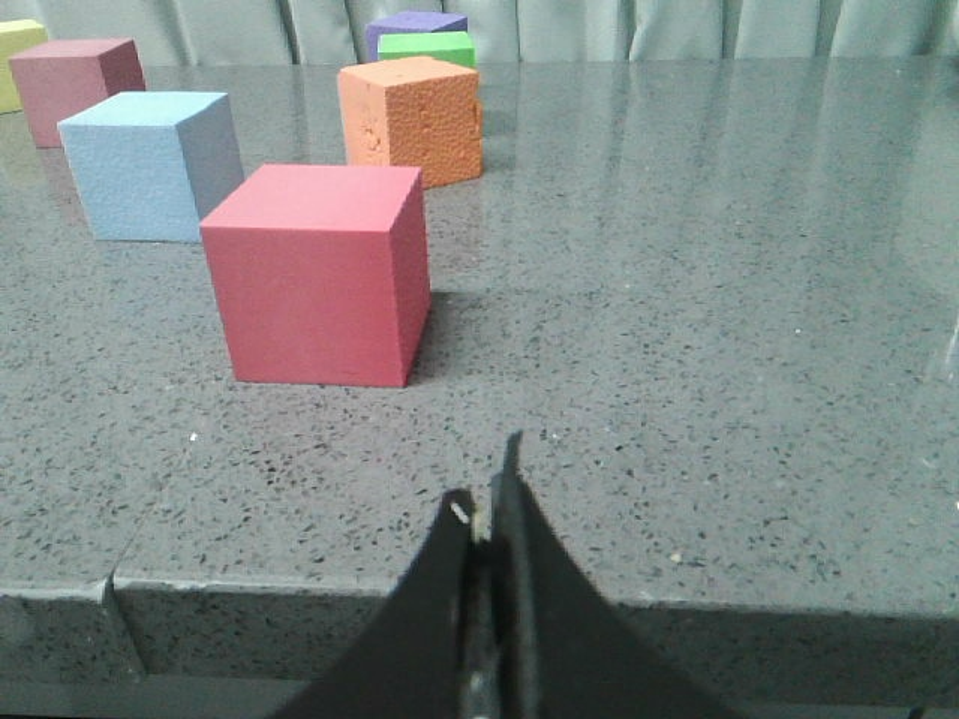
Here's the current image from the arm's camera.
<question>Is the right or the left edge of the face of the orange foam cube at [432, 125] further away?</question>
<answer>right</answer>
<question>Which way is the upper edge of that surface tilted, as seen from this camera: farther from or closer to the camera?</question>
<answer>closer</answer>
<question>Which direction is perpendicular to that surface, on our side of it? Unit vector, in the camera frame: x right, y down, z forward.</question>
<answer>x=0.51, y=0.46, z=-0.73</answer>
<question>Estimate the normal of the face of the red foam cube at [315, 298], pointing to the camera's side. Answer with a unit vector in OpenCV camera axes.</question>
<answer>x=-0.11, y=0.53, z=-0.84</answer>
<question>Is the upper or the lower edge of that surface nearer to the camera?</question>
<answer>upper</answer>
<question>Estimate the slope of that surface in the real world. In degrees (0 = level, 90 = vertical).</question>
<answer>89 degrees</answer>
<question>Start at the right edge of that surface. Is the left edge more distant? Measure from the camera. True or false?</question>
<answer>true</answer>
